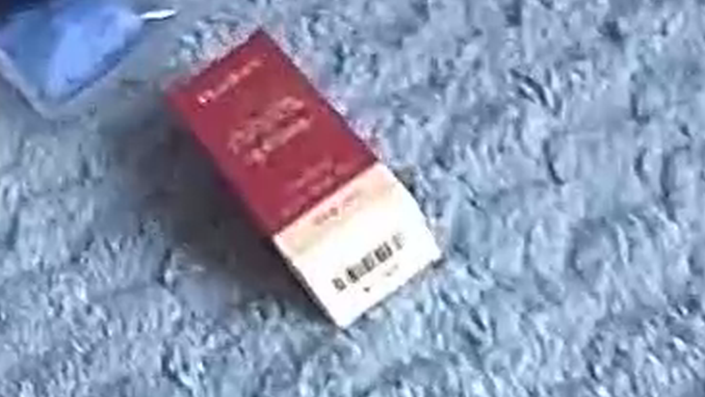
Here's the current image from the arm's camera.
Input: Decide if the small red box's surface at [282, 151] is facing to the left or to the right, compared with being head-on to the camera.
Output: to the left
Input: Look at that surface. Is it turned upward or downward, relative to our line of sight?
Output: upward
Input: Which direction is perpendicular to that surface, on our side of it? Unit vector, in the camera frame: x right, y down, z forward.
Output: x=-0.30, y=-0.54, z=-0.79
